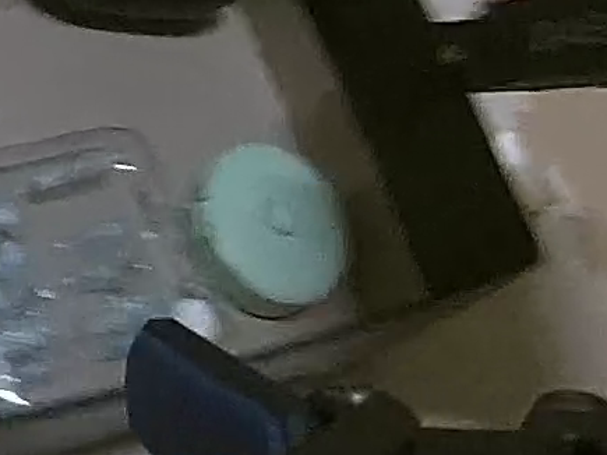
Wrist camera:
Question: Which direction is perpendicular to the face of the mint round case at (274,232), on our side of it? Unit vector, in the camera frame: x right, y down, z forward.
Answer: x=0.56, y=-0.41, z=-0.72

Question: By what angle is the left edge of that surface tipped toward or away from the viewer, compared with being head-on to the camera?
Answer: 36 deg toward the viewer

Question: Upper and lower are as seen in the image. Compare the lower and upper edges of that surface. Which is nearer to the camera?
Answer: The lower edge

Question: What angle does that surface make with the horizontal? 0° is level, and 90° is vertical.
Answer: 2 deg

